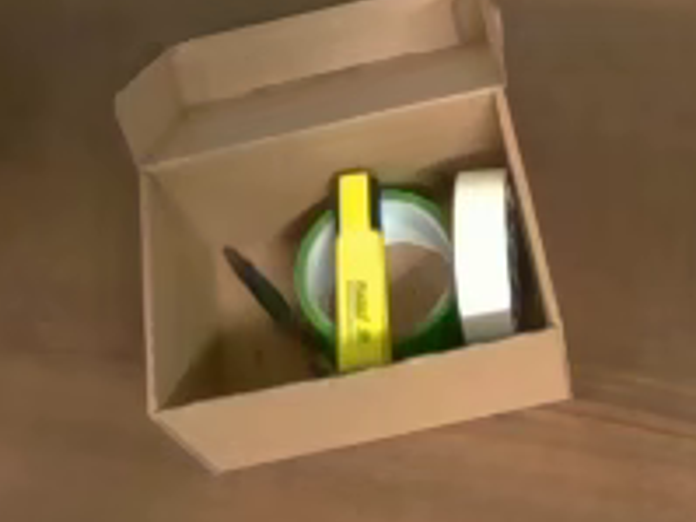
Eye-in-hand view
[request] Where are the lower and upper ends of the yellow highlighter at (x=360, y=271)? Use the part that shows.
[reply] (x=365, y=372) and (x=356, y=172)
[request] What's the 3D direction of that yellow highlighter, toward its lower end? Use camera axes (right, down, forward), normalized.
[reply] [0.04, 0.96, -0.28]
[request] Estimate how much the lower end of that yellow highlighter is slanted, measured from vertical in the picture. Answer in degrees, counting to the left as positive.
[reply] -3
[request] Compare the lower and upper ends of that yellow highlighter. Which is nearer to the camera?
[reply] The lower end.
